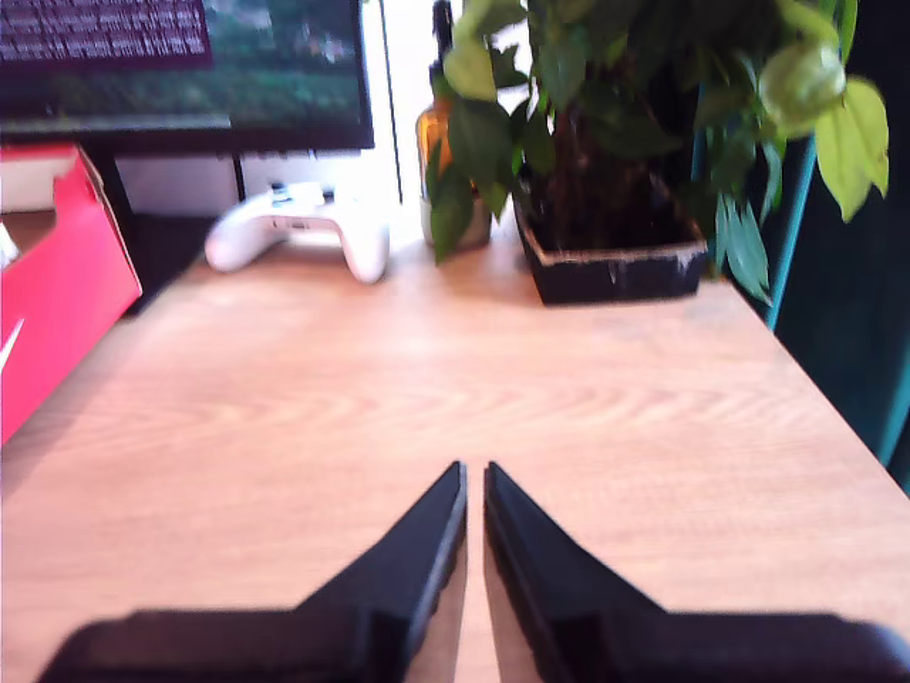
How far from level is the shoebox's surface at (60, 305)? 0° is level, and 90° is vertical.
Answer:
89 degrees.
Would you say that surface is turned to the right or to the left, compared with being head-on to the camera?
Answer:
Right.
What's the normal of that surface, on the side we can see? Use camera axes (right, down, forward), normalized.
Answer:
[1.00, 0.01, -0.05]
